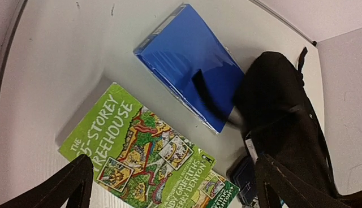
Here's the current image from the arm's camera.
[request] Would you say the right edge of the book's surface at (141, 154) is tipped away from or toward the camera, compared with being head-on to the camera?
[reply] away
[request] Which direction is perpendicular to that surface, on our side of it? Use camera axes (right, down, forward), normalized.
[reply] x=0.35, y=-0.12, z=-0.93
